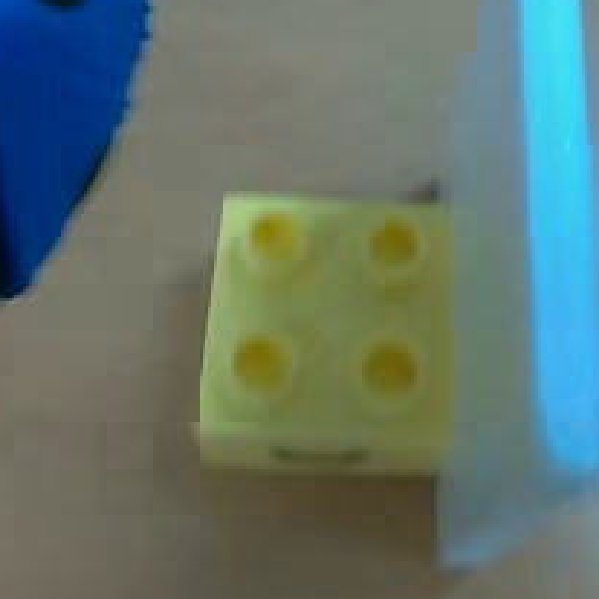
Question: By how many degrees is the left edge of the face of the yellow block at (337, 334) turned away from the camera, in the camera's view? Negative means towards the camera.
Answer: -3

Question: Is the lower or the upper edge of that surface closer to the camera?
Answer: lower

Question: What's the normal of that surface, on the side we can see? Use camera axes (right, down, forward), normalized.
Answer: x=0.02, y=-0.27, z=-0.96

